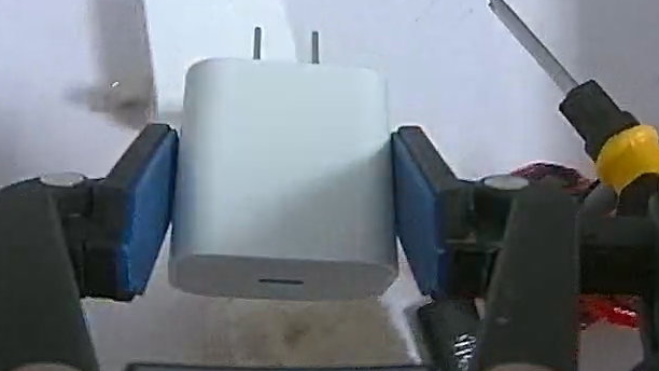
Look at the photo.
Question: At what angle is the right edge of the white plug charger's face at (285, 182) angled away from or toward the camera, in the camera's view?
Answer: Away by 6°.

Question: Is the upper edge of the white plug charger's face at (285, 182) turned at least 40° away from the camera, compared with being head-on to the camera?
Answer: No.

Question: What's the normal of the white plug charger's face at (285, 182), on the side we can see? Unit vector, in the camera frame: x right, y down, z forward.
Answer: (0.15, -0.35, -0.92)

